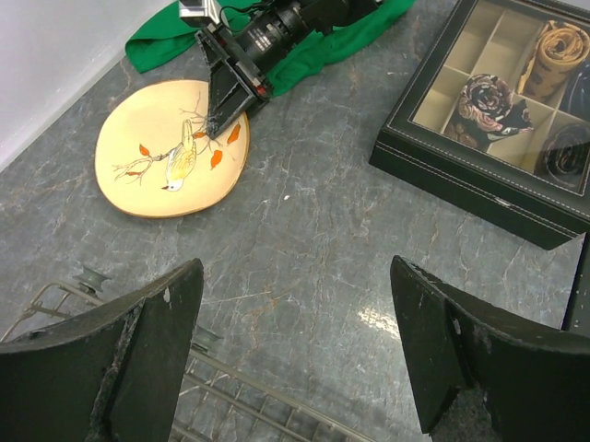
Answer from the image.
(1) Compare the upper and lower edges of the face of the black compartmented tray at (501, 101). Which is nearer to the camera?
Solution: lower
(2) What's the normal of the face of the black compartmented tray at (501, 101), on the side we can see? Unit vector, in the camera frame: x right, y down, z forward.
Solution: (0.03, -0.41, -0.91)
